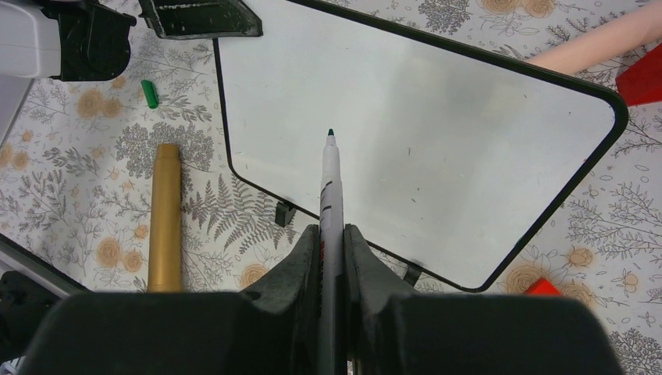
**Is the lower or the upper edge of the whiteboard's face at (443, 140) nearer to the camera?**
upper

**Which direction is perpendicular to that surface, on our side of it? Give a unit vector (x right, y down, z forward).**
(-0.29, 0.63, -0.72)

